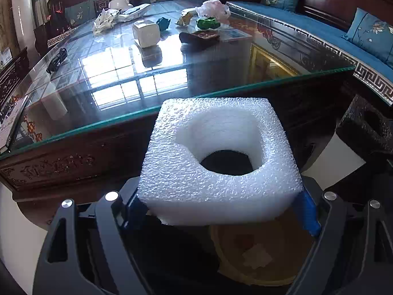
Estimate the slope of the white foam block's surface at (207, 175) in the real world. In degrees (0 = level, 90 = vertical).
3 deg
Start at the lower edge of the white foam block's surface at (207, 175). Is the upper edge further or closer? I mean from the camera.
Further
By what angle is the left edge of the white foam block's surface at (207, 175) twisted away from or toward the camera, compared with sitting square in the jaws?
1 deg toward the camera
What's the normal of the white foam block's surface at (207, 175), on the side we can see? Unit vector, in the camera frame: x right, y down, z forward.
[-0.06, -0.64, -0.77]
